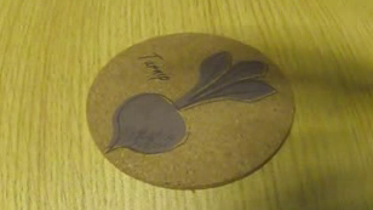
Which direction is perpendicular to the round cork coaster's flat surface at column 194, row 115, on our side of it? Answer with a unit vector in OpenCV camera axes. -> x=-0.02, y=-0.53, z=-0.85
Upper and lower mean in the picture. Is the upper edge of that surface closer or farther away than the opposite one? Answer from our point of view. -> Farther away
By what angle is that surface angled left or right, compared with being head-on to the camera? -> 0°
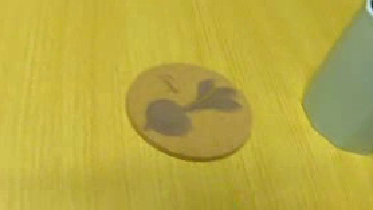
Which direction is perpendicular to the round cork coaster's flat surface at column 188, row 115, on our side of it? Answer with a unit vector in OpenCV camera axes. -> x=0.24, y=-0.65, z=-0.72
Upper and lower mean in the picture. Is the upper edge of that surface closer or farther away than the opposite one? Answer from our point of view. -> Farther away
